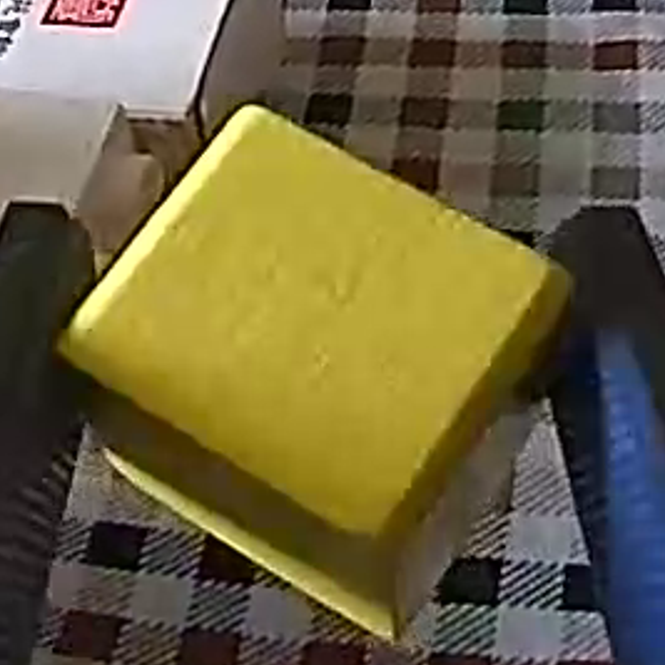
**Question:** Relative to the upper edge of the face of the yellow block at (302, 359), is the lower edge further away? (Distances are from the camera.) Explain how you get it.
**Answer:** Normal (right, down, forward): [-0.02, -0.36, -0.93]
Result: no

